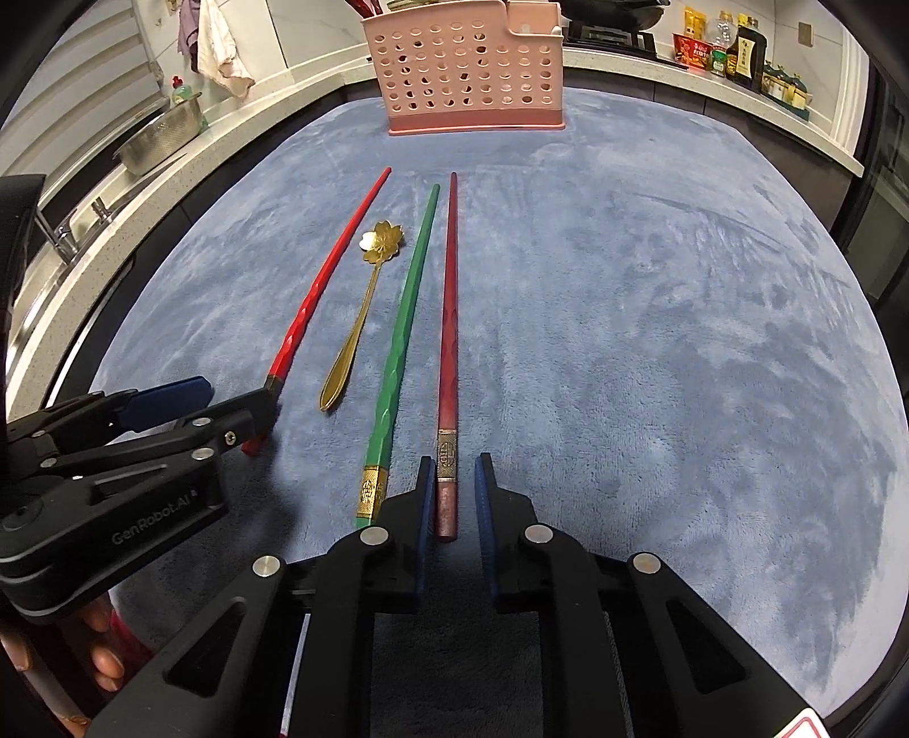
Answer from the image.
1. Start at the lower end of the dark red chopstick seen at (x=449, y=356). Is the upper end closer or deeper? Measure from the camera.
Deeper.
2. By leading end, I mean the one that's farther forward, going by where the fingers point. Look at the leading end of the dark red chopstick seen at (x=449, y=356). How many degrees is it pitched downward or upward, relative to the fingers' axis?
45° up.
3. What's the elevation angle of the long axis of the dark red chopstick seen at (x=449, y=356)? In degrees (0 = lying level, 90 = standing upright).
1°.
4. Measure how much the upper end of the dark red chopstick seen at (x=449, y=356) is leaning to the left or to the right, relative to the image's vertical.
1° right.
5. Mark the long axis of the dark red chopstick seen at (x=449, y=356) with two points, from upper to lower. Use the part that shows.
(x=454, y=172) and (x=445, y=541)
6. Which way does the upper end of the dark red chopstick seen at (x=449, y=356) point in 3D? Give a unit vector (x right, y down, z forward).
[0.01, -0.84, 0.54]
